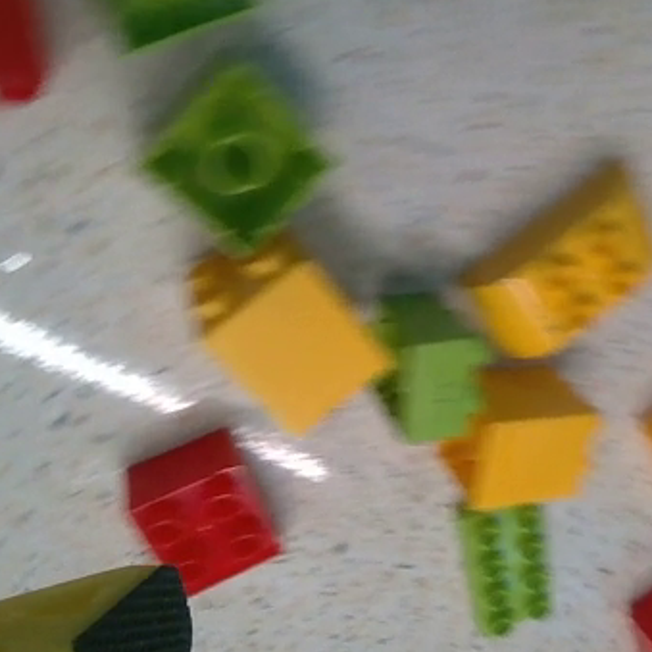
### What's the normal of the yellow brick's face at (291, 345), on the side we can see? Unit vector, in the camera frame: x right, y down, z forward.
[0.22, 0.41, -0.88]

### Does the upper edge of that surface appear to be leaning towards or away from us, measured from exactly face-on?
towards us

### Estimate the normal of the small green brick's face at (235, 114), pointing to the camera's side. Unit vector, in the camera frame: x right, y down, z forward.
[0.24, 0.38, -0.89]

